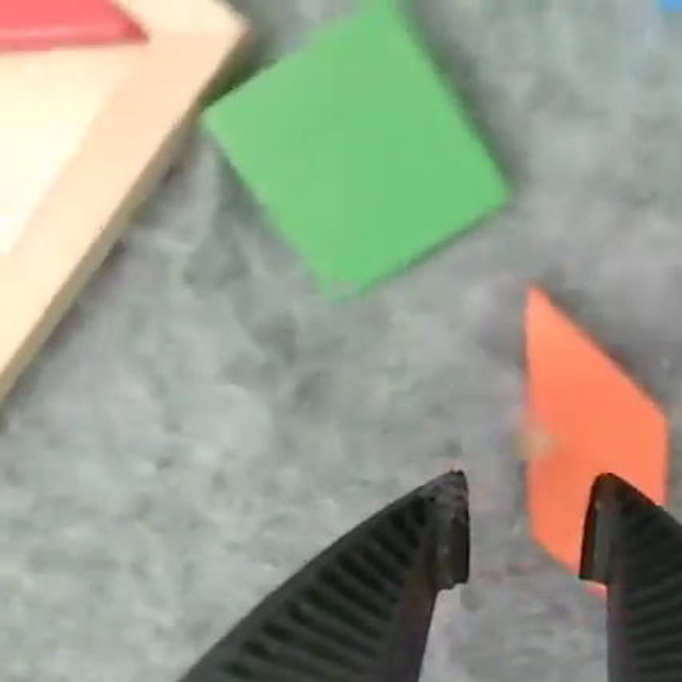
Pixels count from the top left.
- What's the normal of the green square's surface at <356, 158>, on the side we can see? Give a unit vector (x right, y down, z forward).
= [-0.15, 0.25, -0.96]
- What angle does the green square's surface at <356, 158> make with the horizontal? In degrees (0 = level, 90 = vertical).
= 2°.
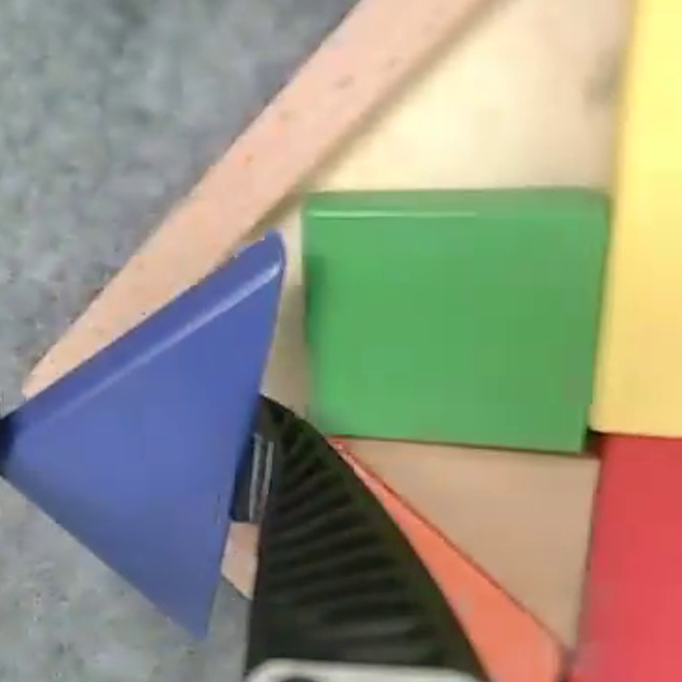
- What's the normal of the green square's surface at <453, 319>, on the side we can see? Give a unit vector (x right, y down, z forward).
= [-0.10, 0.44, -0.89]
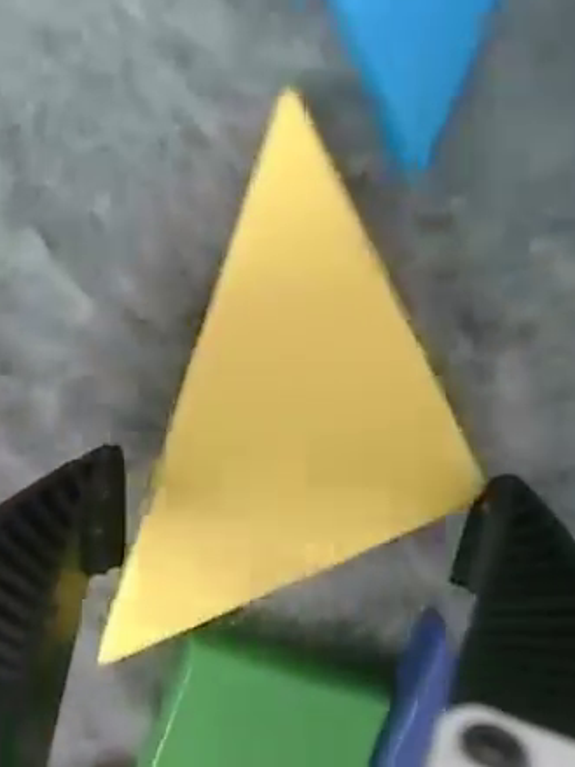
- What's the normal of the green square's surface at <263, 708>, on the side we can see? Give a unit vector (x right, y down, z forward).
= [0.10, 0.22, -0.97]
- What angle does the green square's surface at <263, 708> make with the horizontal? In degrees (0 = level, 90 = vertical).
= 1°.
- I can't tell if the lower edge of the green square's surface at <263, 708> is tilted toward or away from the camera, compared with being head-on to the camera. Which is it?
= Away from the camera.
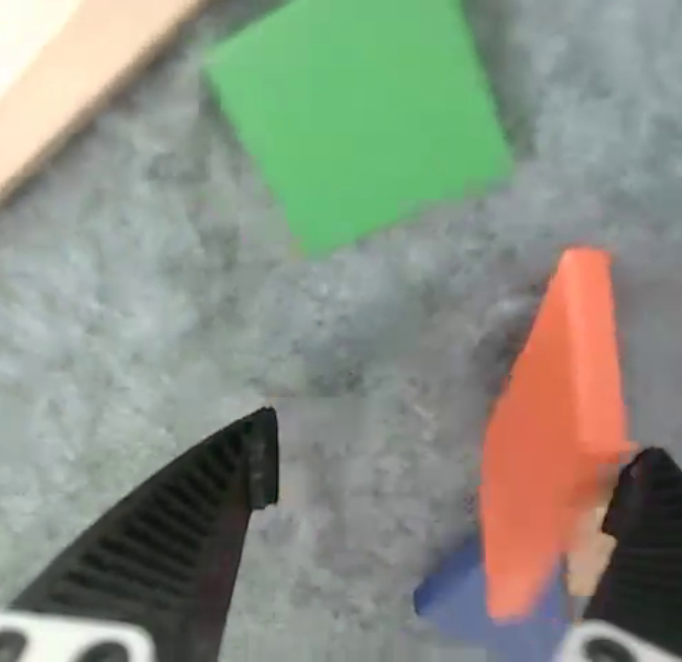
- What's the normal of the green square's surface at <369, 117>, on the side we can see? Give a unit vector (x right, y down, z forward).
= [-0.07, 0.53, -0.85]
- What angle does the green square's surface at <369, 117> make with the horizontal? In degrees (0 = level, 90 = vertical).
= 3°.
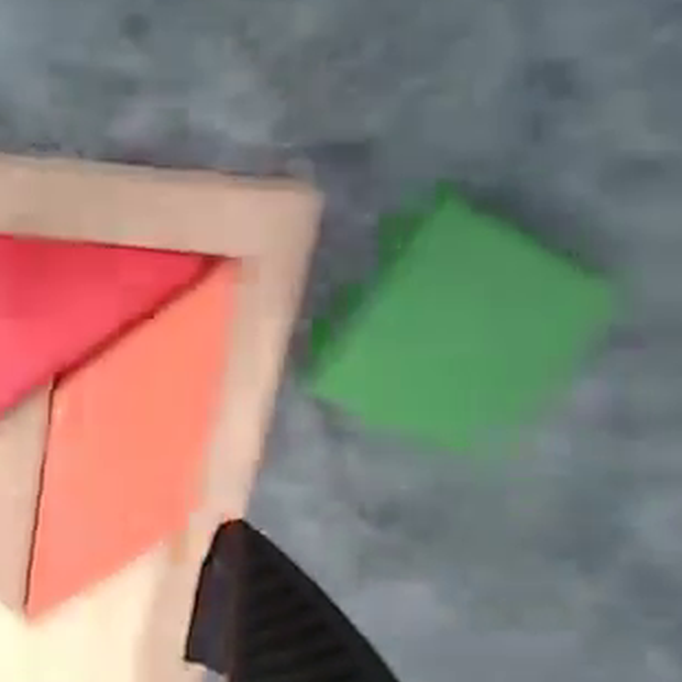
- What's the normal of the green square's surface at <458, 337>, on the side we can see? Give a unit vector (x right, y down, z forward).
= [0.27, 0.41, -0.87]
